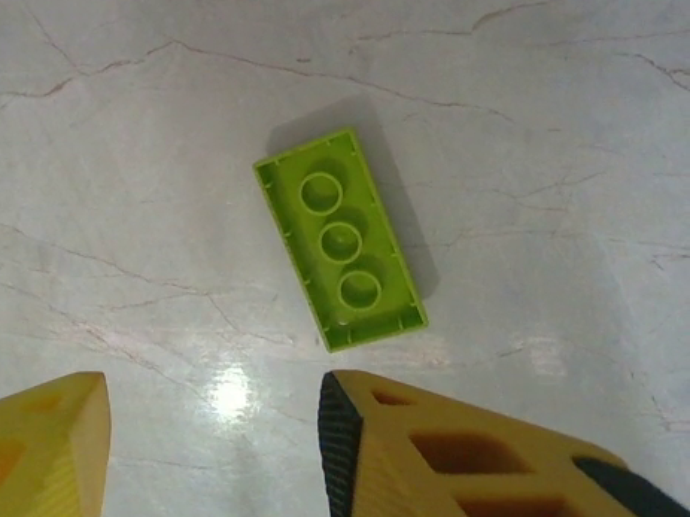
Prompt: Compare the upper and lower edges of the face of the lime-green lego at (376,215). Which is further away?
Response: the lower edge

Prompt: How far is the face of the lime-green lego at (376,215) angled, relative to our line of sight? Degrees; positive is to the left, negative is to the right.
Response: 0

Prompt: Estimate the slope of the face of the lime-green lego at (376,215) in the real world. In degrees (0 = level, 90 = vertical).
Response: 1°

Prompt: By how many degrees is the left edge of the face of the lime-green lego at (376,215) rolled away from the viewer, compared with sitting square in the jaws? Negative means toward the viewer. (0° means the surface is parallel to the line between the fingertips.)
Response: 16

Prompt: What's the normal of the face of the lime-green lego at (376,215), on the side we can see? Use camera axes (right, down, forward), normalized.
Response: x=-0.06, y=0.30, z=-0.95

